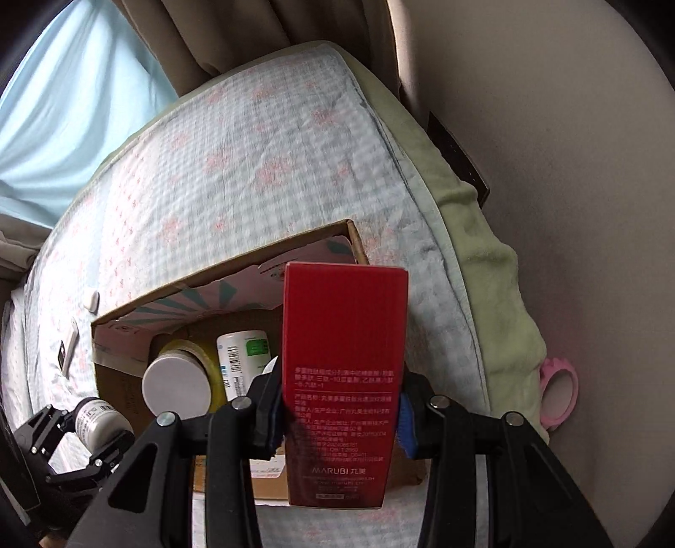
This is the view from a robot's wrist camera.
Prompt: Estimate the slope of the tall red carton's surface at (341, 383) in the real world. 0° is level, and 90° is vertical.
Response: 15°.

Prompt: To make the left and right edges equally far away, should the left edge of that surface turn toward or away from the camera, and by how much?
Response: Turn it 2° away from the camera.

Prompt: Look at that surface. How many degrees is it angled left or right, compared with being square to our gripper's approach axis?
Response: 1° right.

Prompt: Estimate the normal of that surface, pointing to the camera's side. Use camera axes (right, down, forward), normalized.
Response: [0.01, -0.08, -1.00]

